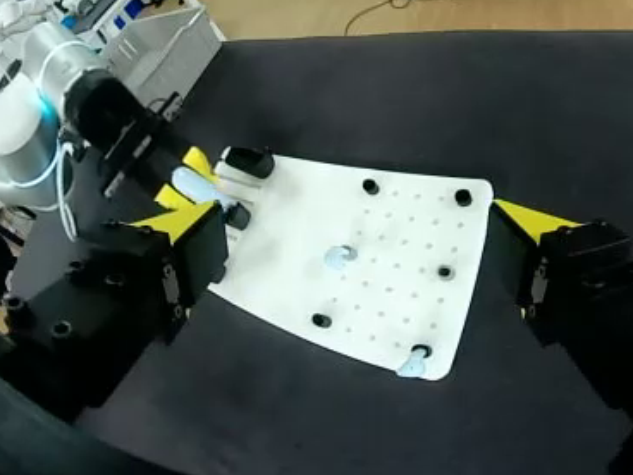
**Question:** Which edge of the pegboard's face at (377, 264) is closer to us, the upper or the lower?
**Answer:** The lower edge

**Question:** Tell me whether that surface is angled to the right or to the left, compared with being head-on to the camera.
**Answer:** To the left

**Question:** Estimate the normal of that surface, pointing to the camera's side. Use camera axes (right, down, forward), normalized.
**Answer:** (-0.47, -0.32, -0.83)

